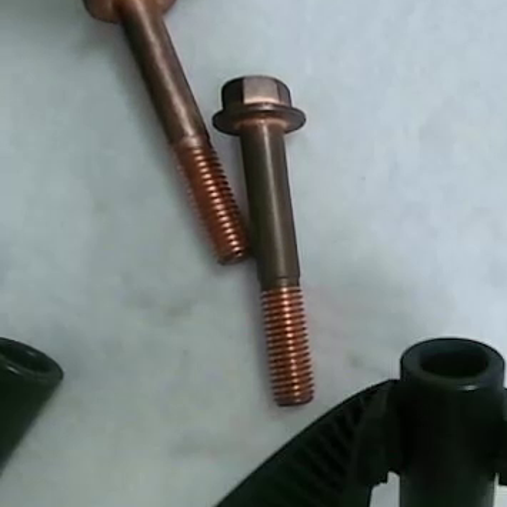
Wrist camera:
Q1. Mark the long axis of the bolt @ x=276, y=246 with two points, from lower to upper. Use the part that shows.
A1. x=294, y=405 and x=255, y=76

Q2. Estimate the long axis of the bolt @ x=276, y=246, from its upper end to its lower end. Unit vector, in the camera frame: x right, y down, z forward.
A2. (0.10, 0.99, -0.08)

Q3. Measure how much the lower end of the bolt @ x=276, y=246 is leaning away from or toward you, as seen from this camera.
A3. Toward me by 5°.

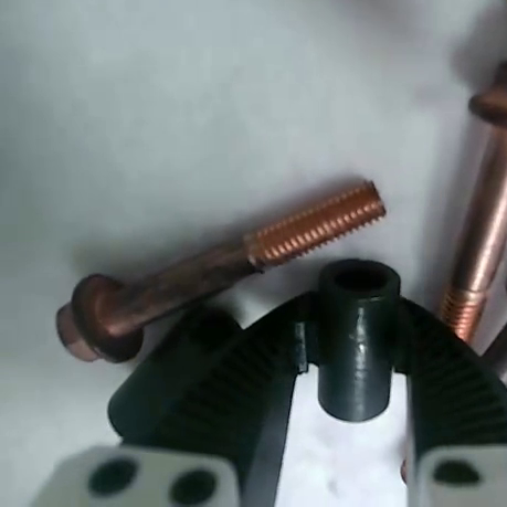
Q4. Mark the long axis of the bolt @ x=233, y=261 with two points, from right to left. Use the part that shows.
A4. x=378, y=194 and x=61, y=341

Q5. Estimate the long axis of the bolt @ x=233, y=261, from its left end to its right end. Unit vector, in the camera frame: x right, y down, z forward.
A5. (0.86, -0.41, -0.30)

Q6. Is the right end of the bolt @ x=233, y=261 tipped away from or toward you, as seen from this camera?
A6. Toward me.

